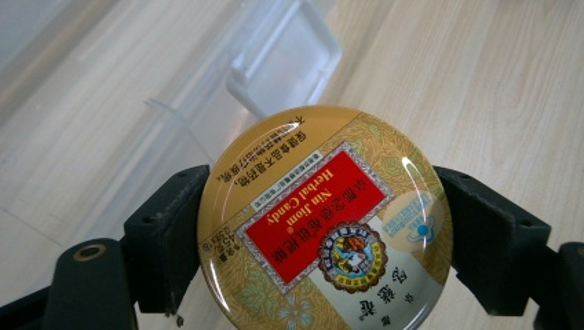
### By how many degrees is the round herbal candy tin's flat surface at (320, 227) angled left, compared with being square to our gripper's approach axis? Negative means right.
1

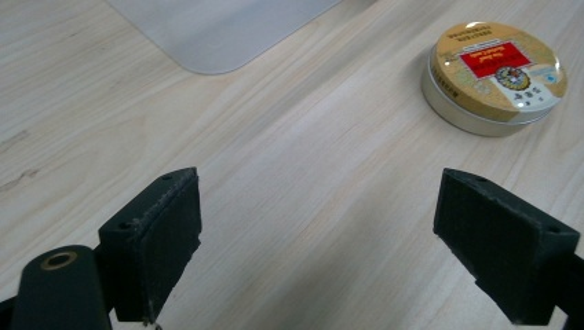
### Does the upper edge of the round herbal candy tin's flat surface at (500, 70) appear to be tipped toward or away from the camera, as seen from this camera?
Away from the camera

